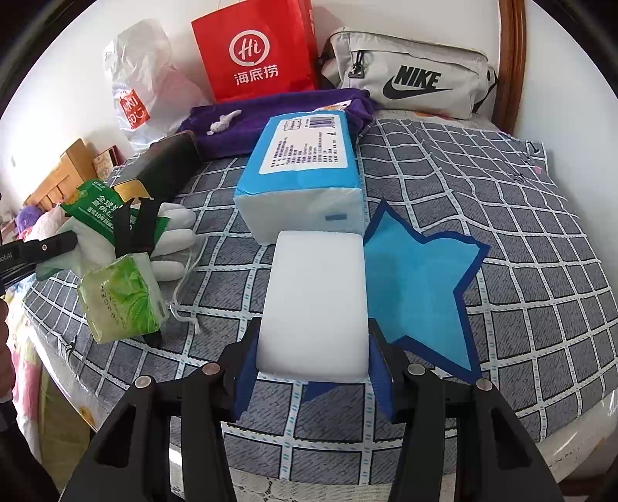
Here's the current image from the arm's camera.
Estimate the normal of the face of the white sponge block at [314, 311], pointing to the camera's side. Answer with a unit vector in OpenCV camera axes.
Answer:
[-0.04, -0.64, -0.77]
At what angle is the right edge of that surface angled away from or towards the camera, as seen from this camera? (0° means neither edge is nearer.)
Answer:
2 degrees towards
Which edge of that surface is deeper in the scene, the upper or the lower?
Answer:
upper
